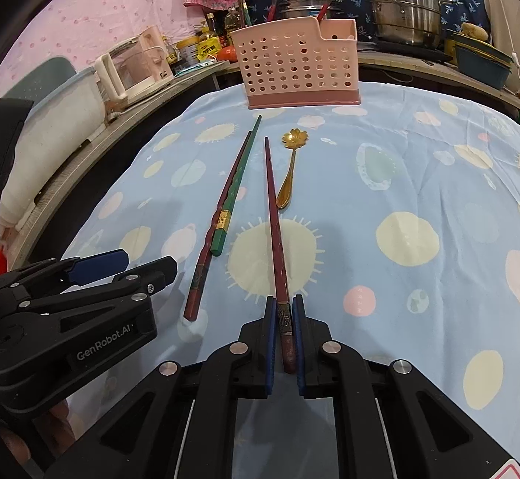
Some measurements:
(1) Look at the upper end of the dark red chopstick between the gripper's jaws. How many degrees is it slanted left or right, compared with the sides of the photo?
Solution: 6° left
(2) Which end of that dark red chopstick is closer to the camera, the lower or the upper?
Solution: Lower
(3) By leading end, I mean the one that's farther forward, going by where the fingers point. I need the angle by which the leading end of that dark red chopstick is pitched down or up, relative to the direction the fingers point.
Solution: 37° up
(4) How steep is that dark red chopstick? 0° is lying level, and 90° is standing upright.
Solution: 2°
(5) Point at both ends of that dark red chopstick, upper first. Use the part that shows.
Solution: (266, 137) and (291, 373)
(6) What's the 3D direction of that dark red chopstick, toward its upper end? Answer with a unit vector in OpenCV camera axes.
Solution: x=-0.03, y=-0.76, z=0.65
